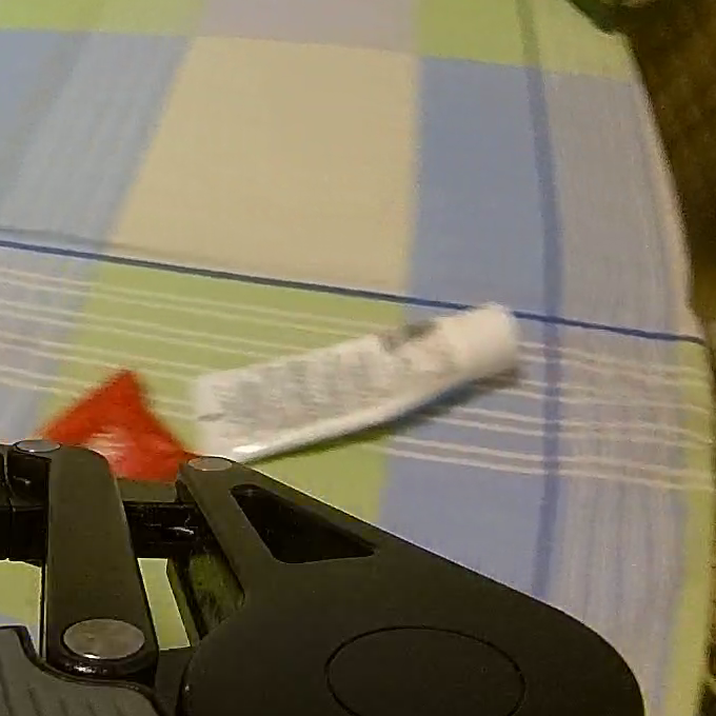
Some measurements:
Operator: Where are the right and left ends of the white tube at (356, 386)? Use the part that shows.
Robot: (517, 331) and (191, 432)
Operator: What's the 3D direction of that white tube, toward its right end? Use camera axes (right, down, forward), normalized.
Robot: x=0.96, y=-0.26, z=0.10
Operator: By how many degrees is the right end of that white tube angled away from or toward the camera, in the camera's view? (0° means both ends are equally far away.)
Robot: away from the camera by 5 degrees
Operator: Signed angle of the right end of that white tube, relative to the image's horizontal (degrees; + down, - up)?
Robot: -17
